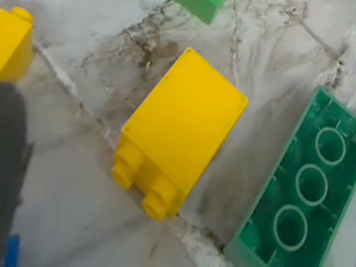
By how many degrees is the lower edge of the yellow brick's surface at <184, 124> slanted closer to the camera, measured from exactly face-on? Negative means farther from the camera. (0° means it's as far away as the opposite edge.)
19
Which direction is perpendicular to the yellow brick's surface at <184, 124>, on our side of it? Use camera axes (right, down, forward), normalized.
[0.15, -0.31, -0.94]
